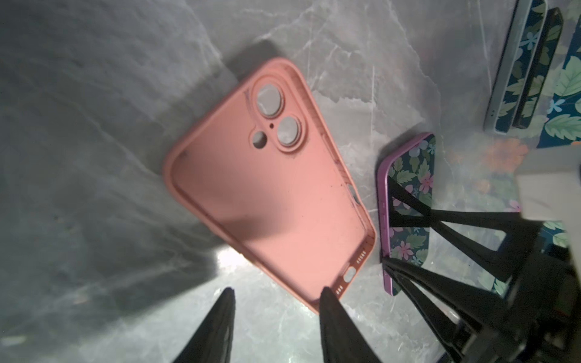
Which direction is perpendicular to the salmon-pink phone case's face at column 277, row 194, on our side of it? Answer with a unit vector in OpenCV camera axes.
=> (0.57, 0.22, -0.79)
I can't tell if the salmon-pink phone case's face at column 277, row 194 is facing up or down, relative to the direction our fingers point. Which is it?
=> Up.
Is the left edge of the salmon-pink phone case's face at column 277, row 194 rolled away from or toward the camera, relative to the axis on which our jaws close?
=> Toward.
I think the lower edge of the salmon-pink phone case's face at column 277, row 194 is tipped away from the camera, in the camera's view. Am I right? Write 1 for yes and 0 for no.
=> 1
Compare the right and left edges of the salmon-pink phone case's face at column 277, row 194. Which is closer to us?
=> Left.
